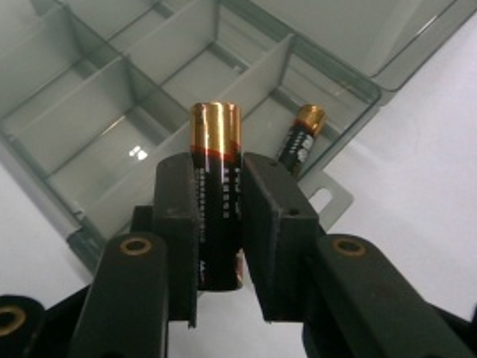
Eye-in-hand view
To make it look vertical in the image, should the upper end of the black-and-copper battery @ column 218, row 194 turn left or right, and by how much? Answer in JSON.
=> {"turn": "right", "degrees": 1}
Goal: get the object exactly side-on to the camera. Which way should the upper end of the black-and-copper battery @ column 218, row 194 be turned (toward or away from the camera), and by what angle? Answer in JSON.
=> {"turn": "toward", "degrees": 6}
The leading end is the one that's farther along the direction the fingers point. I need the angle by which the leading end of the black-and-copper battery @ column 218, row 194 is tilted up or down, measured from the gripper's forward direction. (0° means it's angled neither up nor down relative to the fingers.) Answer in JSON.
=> {"direction": "up", "degrees": 63}
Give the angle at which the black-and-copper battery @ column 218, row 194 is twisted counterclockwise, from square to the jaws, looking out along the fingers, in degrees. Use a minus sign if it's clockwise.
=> 1
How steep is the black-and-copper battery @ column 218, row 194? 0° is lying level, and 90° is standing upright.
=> 14°
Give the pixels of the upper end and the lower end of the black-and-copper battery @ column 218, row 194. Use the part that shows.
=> column 216, row 102 and column 219, row 289
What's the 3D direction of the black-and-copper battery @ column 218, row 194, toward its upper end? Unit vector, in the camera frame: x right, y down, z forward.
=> [-0.03, -0.99, 0.13]
